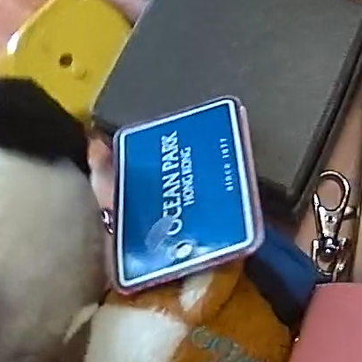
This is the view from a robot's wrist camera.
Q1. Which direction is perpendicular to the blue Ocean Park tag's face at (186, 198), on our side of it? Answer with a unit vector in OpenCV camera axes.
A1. x=-0.30, y=-0.61, z=-0.73

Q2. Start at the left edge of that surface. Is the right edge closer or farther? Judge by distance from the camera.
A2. Closer

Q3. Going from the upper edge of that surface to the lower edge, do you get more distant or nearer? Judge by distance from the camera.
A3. Nearer

